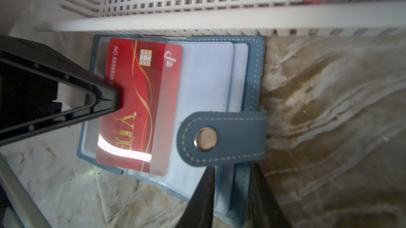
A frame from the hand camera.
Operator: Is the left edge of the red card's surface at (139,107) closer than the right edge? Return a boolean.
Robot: false
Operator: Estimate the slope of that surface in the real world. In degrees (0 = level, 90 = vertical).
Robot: 7°
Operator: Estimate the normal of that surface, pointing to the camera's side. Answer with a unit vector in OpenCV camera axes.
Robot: (-0.41, 0.12, -0.90)
